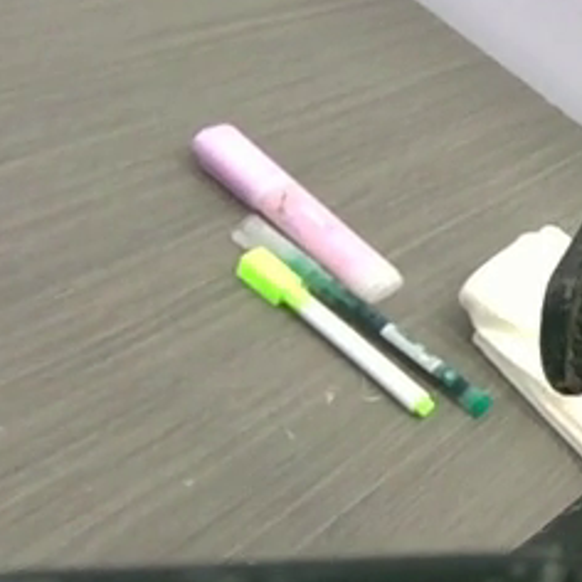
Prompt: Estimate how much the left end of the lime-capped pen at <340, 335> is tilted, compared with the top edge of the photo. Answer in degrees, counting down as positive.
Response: -40

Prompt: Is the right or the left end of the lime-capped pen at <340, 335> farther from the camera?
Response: the left end

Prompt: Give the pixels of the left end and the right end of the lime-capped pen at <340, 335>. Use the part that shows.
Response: <243, 254> and <431, 411>

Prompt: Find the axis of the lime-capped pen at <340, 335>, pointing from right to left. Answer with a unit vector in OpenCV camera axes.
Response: x=-0.68, y=-0.62, z=0.39

